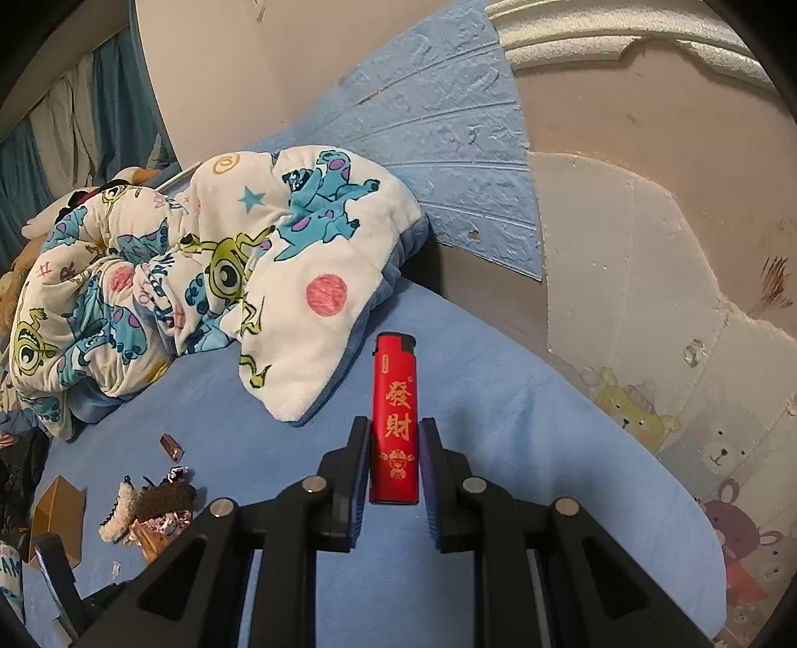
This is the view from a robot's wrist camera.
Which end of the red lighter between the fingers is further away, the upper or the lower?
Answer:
upper
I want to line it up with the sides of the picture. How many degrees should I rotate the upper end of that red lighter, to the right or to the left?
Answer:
0 degrees
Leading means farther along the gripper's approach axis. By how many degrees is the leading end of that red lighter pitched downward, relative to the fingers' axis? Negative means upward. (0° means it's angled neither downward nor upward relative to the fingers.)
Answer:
-36
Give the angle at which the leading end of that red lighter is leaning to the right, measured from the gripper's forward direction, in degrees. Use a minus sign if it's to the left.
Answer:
0
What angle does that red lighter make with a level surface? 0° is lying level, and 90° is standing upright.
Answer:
10 degrees
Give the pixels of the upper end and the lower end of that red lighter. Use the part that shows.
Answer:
x=395, y=332 and x=395, y=504
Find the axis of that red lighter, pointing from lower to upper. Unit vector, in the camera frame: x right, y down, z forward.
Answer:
x=-0.01, y=-0.73, z=0.68
